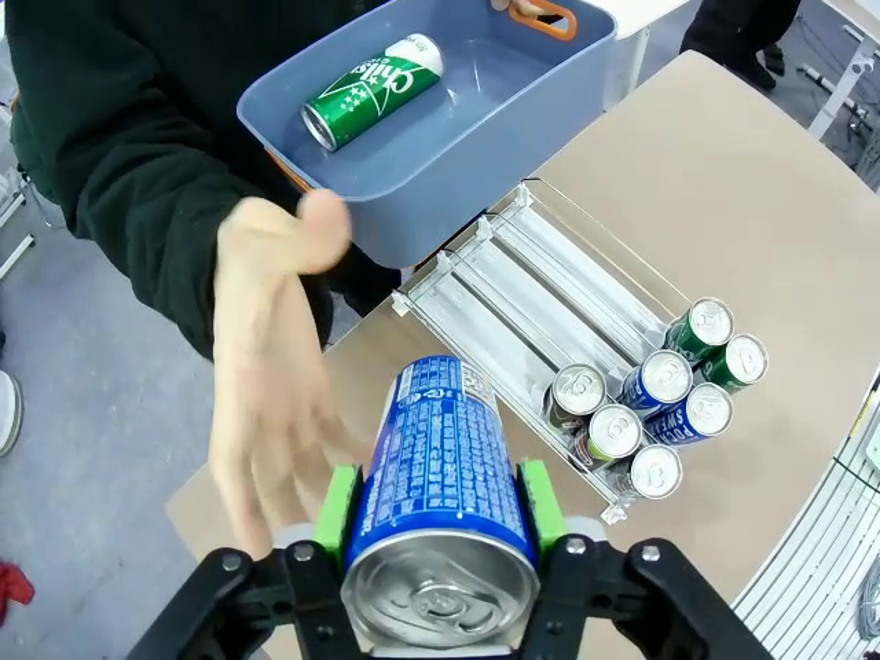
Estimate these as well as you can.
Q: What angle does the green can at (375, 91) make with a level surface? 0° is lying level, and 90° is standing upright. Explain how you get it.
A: Ends: left (312, 135); right (439, 50)
Axis, right to left (right, down, forward): (-0.73, 0.66, -0.18)
Up: (-0.09, -0.33, -0.94)
Result: 1 degree.
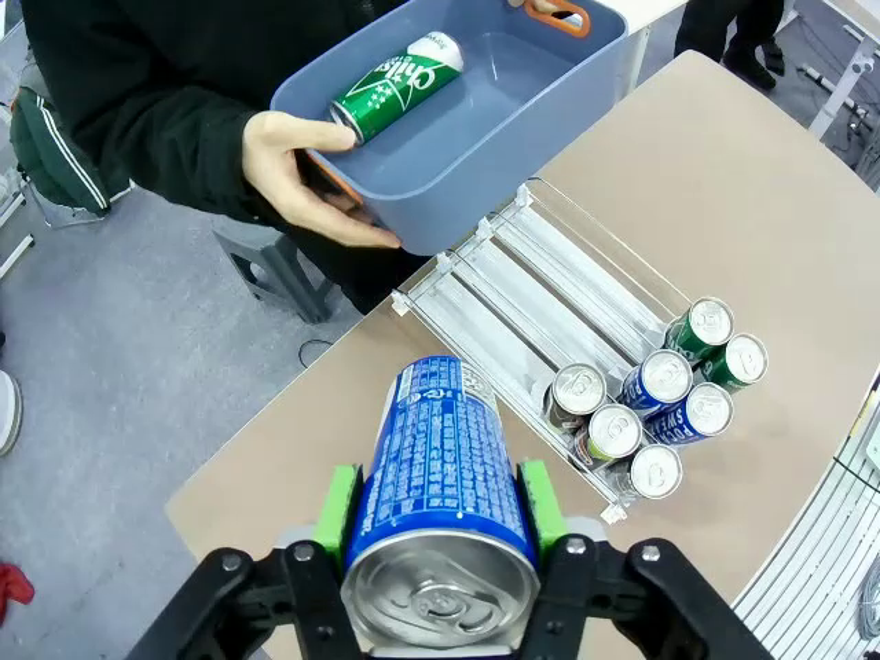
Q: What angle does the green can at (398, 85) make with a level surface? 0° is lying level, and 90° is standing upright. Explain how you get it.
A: Ends: right (457, 43); left (342, 129)
Axis, left to right (right, down, forward): (0.74, -0.67, 0.03)
Up: (-0.09, -0.33, -0.94)
Result: 7 degrees.
